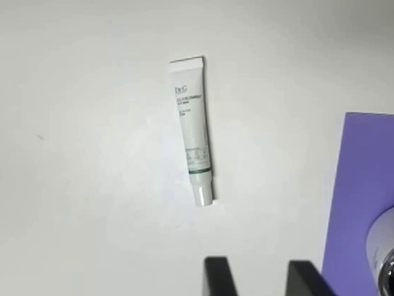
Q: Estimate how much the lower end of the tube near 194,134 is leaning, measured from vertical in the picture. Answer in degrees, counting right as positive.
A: 8
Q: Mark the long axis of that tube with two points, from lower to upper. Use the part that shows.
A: 204,205 and 184,59
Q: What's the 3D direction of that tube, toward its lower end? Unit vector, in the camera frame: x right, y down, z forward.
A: x=0.15, y=0.99, z=0.01
